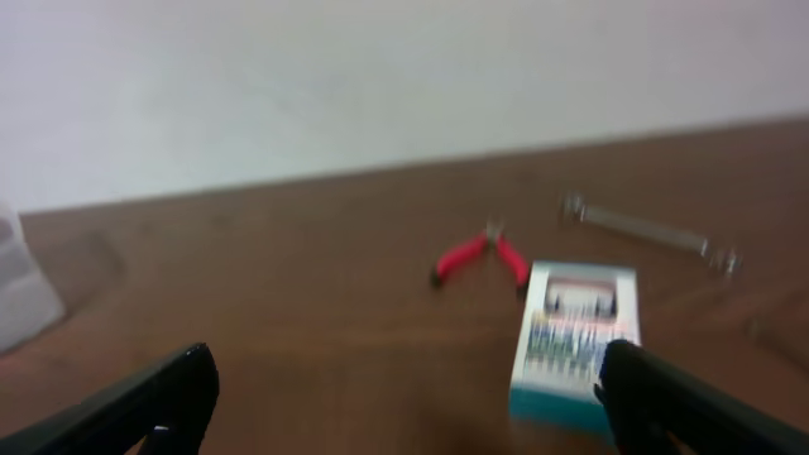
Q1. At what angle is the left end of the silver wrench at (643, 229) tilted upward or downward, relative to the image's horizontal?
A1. up by 17°

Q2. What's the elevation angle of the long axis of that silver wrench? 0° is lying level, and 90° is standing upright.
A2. 0°

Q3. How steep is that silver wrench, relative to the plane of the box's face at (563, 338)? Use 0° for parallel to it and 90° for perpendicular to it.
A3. 2°

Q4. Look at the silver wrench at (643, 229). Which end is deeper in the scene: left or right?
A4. left

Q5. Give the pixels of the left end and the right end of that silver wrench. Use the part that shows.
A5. (560, 205) and (743, 259)

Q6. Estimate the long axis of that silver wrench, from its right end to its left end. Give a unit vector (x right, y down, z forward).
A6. x=-0.65, y=-0.31, z=0.69

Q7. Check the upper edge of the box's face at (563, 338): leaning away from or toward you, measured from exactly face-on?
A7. away

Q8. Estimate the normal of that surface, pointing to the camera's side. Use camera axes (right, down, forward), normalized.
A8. x=-0.20, y=-0.84, z=-0.50

